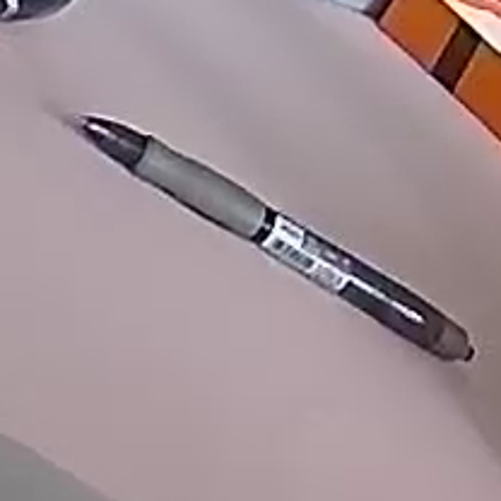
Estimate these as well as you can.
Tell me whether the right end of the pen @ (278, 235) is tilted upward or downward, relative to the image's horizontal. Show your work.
Ends: right (471, 353); left (81, 120)
Result: Down
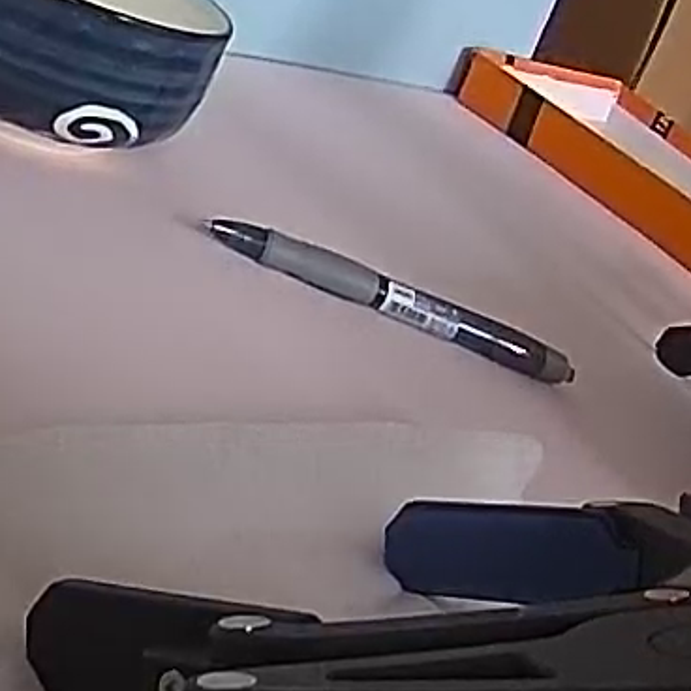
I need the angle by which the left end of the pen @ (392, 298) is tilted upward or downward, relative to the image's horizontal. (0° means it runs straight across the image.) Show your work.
Ends: left (209, 225); right (572, 375)
Result: 22 deg up
